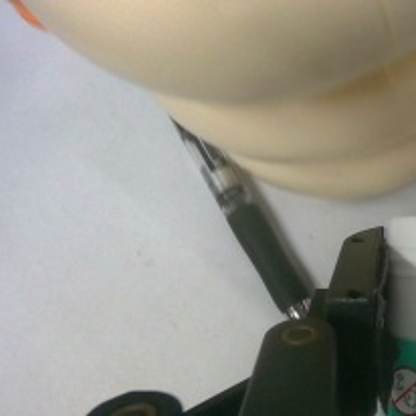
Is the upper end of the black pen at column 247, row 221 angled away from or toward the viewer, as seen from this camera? away
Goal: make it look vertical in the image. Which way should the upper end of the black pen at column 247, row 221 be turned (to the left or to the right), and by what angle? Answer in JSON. {"turn": "right", "degrees": 30}
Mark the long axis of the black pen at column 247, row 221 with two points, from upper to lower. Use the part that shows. column 186, row 116 and column 303, row 316
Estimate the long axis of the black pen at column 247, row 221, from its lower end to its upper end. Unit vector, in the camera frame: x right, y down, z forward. x=-0.40, y=-0.78, z=0.49
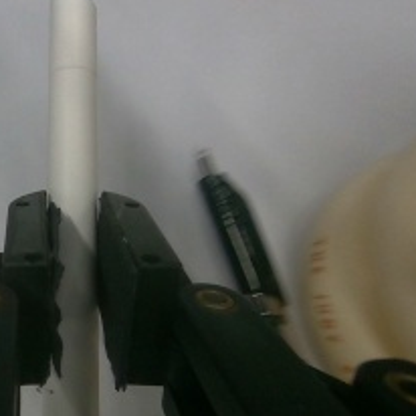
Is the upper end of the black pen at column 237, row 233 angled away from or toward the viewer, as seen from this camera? away
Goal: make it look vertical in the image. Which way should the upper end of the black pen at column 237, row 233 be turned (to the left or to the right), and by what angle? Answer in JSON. {"turn": "right", "degrees": 24}
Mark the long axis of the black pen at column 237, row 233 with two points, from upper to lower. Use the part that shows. column 200, row 152 and column 276, row 320
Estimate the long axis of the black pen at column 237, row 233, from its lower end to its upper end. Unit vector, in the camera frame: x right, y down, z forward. x=-0.36, y=-0.90, z=0.24
